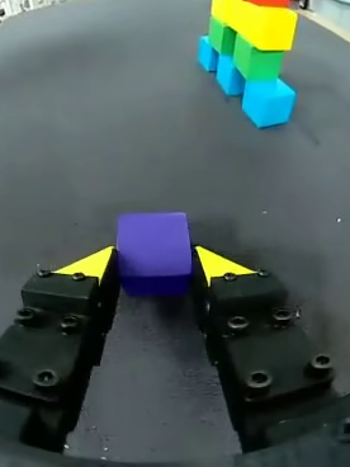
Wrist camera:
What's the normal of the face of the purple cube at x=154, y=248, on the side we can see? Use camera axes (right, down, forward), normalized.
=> (0.03, -0.40, -0.92)
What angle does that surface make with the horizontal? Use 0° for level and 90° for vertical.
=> 5°
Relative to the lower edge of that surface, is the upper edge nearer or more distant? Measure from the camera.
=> more distant
